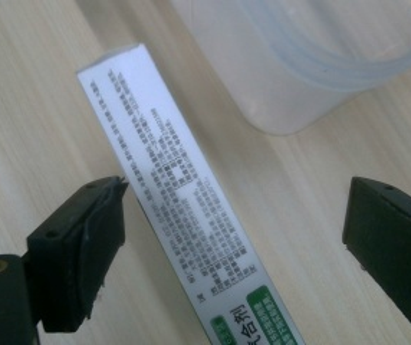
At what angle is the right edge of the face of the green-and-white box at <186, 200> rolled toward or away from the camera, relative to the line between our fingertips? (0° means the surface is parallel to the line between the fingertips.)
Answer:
Away from the camera by 3 degrees.
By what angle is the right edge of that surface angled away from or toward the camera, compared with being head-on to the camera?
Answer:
0 degrees.
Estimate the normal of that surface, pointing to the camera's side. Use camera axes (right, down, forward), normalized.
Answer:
[0.06, -0.12, -0.99]
